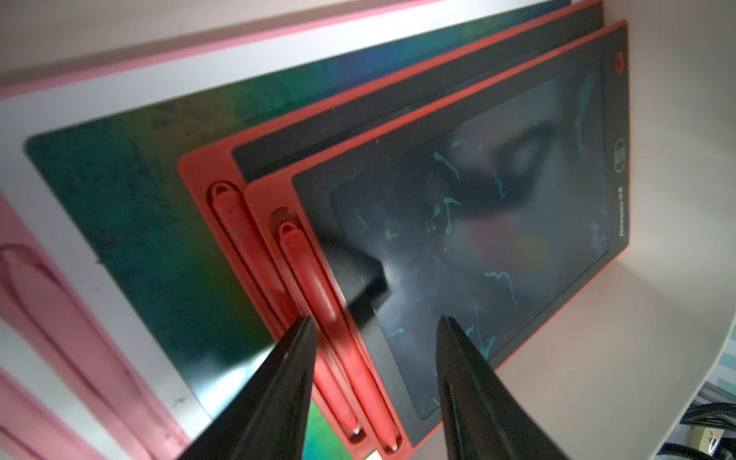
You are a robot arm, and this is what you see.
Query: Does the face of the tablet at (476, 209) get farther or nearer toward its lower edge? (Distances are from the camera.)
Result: farther
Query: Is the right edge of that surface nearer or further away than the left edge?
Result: further away
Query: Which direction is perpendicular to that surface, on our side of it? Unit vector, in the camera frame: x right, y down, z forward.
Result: (0.39, 0.22, -0.89)
